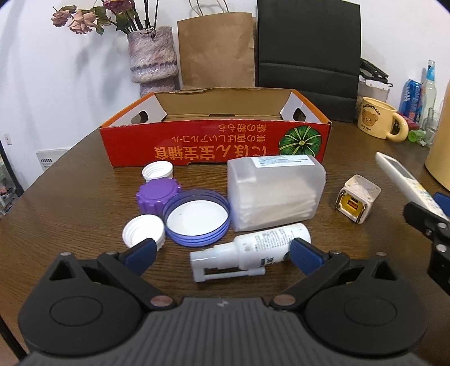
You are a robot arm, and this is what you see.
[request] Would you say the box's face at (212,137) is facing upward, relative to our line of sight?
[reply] No
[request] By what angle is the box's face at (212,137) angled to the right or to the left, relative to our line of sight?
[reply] Left by 8°
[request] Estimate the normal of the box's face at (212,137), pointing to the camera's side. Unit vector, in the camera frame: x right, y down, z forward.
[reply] [-0.07, 0.64, -0.76]
